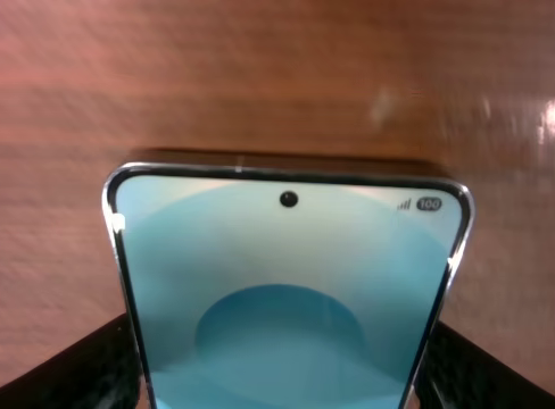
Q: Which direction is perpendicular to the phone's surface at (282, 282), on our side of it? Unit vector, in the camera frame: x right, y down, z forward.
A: x=-0.03, y=0.42, z=-0.91
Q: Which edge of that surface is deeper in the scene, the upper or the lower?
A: Lower.
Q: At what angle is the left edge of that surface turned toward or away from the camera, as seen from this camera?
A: 1 deg away.
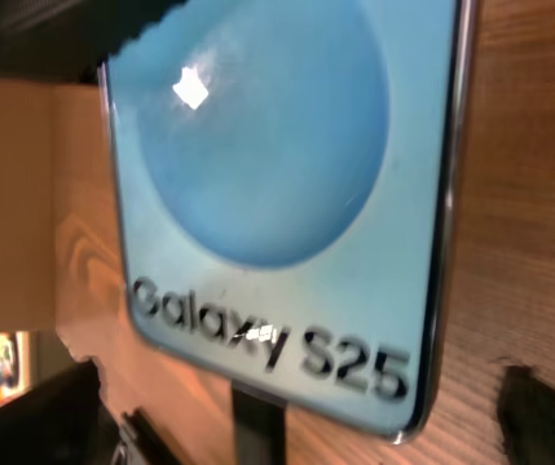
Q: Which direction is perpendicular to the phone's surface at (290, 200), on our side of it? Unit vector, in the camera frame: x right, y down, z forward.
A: x=-0.56, y=0.22, z=-0.80
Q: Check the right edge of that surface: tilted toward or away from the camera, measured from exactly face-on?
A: Toward.
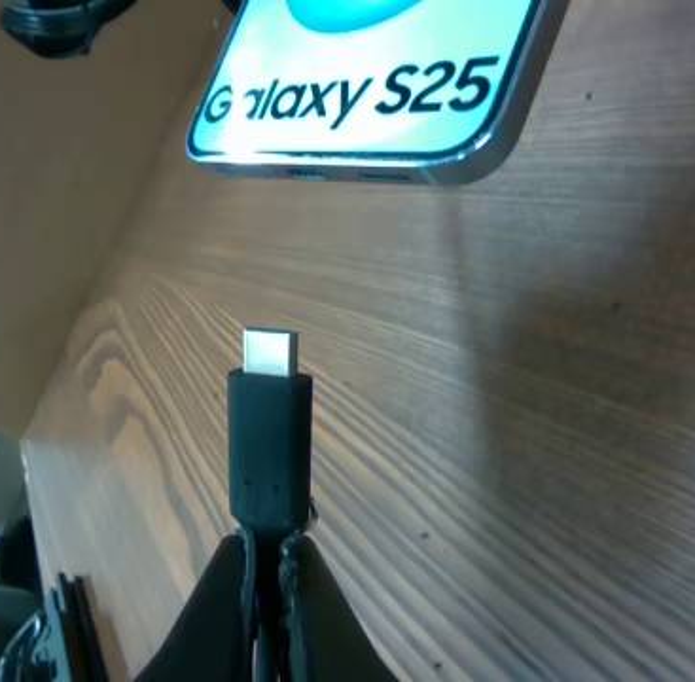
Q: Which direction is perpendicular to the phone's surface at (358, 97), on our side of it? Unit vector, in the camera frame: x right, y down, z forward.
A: x=-0.54, y=-0.29, z=-0.79
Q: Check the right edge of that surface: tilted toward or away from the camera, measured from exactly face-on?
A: Toward.
